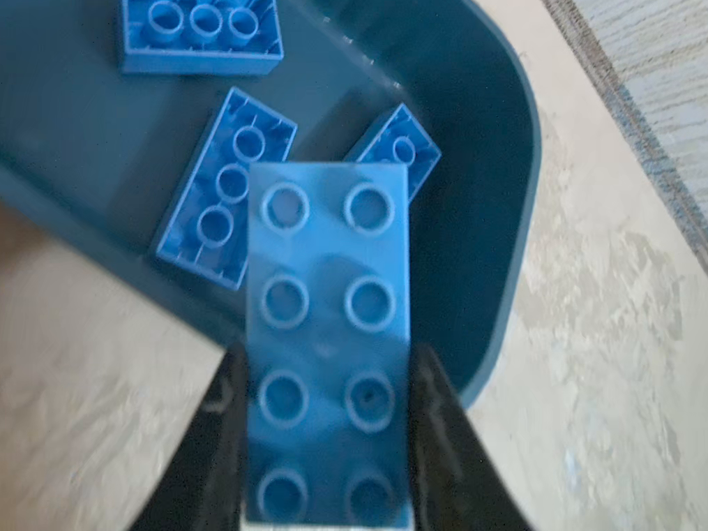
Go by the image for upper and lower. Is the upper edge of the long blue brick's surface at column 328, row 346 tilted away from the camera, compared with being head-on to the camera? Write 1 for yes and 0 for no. 0
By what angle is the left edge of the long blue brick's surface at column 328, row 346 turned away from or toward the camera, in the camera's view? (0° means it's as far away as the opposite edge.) 0°
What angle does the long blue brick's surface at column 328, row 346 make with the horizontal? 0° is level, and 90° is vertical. 32°
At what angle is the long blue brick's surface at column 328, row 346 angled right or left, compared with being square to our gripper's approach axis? left by 1°
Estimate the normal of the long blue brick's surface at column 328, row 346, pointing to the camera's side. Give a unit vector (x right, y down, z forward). (0.05, 0.17, -0.98)
